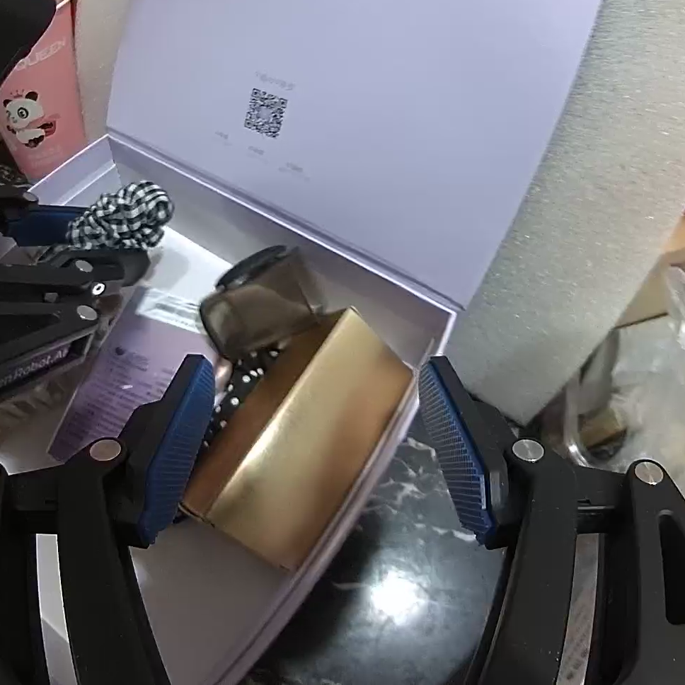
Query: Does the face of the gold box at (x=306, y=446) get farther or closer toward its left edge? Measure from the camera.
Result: closer
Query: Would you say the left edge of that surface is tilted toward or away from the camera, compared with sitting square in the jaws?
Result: toward the camera
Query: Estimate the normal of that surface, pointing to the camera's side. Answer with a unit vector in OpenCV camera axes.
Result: [0.57, -0.15, -0.81]
